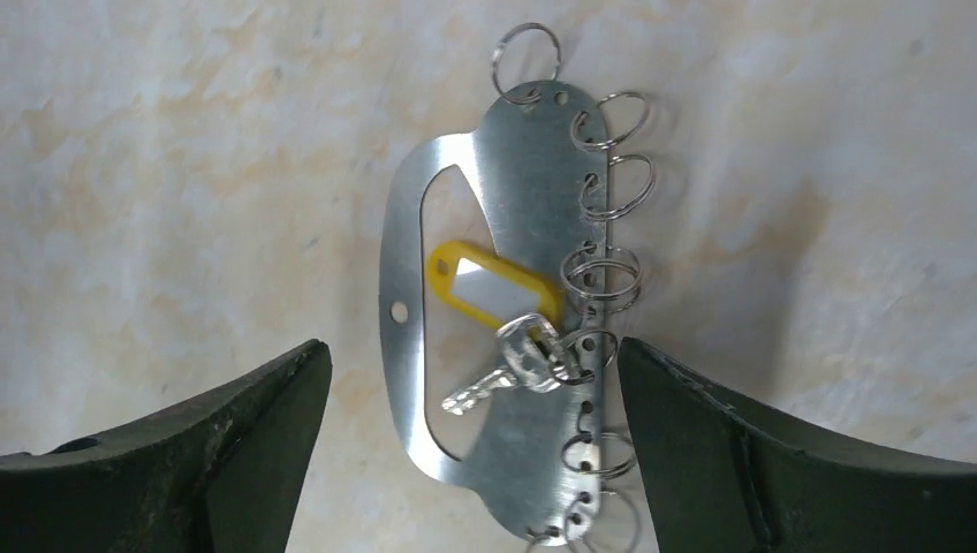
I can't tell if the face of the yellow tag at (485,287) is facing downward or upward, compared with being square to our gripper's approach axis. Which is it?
up
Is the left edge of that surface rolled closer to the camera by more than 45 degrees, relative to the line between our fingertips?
no
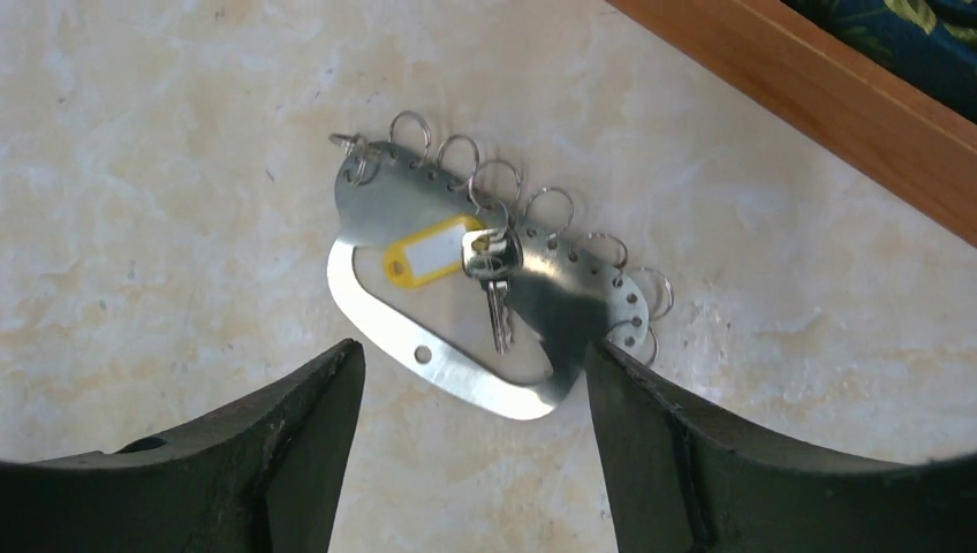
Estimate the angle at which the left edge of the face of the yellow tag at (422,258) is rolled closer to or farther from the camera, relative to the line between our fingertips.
10 degrees farther
